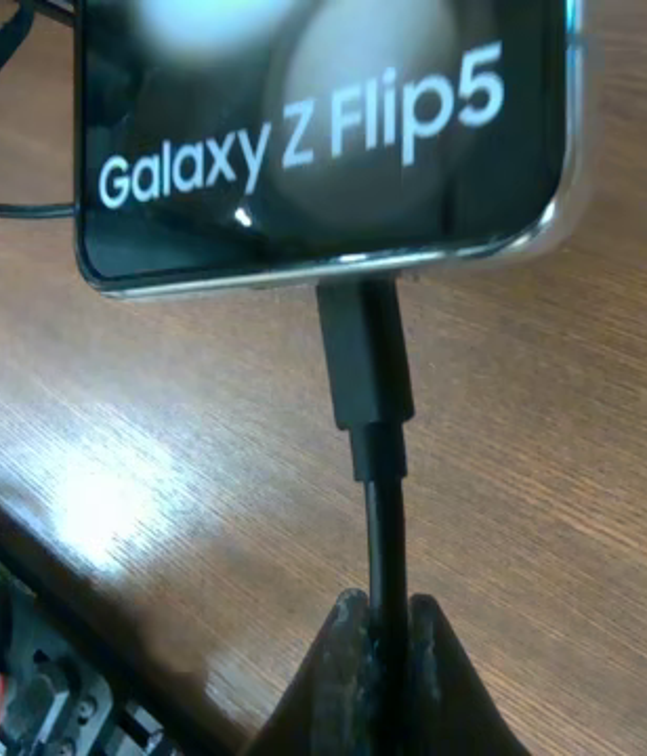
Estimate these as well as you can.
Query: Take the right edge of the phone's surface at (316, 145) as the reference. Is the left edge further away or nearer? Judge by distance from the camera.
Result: further away
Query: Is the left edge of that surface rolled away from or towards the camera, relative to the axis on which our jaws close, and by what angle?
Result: 31° away
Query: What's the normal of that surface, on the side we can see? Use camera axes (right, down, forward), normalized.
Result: [-0.61, 0.02, -0.79]
